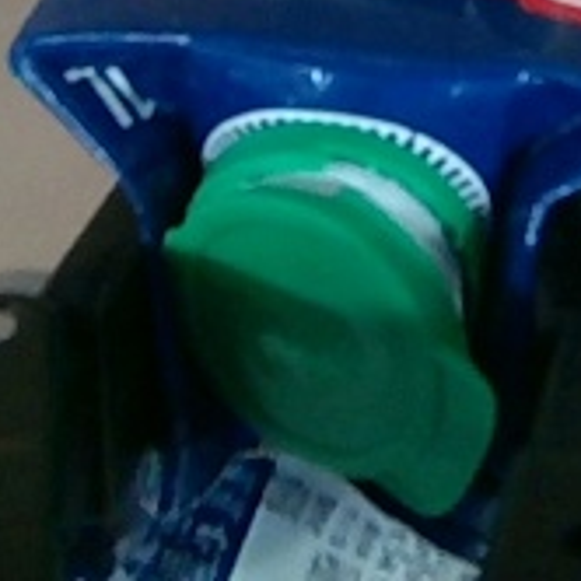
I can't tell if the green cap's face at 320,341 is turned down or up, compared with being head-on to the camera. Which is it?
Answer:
Down
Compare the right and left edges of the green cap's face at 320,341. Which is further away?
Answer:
The left edge
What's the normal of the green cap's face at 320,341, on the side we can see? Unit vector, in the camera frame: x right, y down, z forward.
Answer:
(-0.38, 0.57, -0.73)
